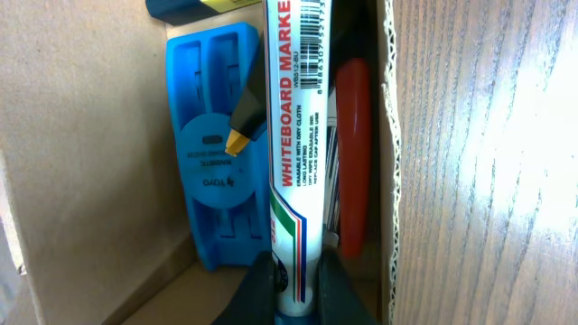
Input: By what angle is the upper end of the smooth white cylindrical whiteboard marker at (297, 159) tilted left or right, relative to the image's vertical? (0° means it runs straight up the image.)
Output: 0°
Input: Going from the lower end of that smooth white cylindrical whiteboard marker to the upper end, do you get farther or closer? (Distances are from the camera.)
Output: closer
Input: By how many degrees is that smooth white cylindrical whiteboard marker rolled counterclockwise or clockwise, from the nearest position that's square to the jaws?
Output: counterclockwise by 1°
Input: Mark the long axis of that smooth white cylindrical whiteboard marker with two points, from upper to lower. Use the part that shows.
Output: (297, 0) and (296, 315)
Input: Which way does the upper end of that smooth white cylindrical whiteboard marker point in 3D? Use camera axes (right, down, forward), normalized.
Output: x=0.00, y=-0.96, z=-0.29
